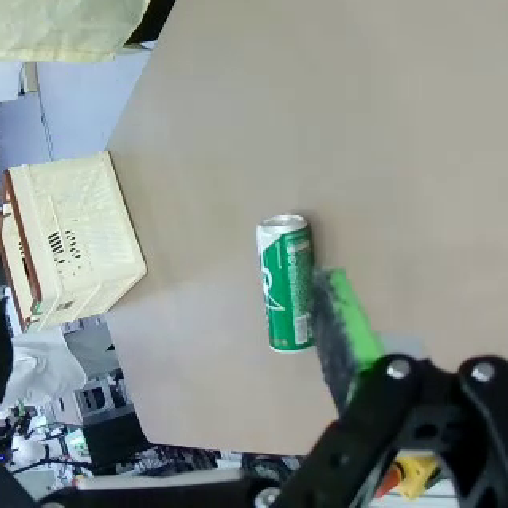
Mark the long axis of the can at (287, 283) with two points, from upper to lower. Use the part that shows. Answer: (284, 215) and (288, 351)
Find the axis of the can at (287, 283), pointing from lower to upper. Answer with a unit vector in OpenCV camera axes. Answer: x=-0.05, y=-0.96, z=-0.29
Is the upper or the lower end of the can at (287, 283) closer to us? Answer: Upper
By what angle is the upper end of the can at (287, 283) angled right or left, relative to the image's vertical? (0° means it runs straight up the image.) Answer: Left by 2°
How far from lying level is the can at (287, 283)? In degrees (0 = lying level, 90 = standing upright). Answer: 3°
